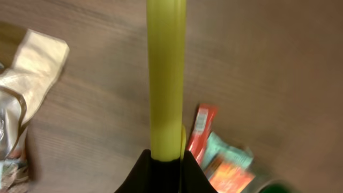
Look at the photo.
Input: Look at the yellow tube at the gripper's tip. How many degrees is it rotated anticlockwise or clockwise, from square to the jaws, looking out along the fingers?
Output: anticlockwise by 1 degree
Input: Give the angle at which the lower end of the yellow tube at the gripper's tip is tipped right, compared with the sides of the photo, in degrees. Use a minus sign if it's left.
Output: 1
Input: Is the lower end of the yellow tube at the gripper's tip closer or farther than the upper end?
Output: farther
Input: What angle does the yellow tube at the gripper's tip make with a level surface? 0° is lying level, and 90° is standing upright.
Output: 7 degrees
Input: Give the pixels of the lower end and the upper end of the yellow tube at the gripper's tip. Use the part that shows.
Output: [167, 161] and [163, 0]
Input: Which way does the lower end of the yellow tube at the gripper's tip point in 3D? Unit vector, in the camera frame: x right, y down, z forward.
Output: (0.01, 0.94, 0.33)
